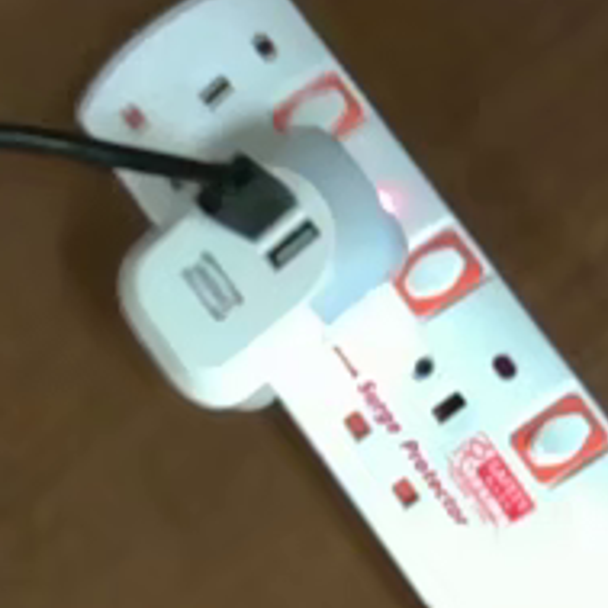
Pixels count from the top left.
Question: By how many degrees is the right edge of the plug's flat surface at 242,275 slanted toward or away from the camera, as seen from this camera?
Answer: 15 degrees toward

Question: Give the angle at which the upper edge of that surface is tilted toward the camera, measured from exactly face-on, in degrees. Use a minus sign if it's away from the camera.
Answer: -6

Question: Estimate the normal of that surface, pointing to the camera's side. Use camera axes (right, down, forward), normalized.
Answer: [-0.20, -0.08, -0.98]

